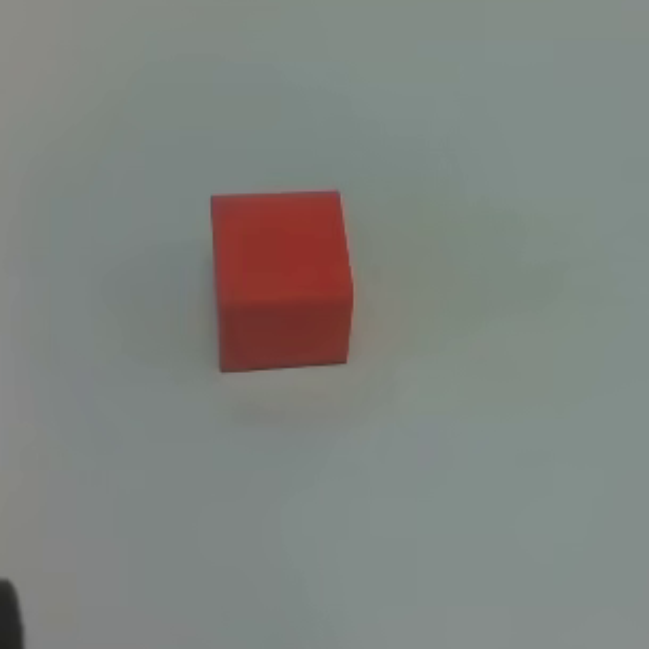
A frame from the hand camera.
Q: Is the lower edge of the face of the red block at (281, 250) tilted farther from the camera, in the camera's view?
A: No.
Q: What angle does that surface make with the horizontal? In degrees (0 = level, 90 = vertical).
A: 3°.
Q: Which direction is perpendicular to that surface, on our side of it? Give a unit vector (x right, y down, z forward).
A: x=0.02, y=-0.51, z=-0.86
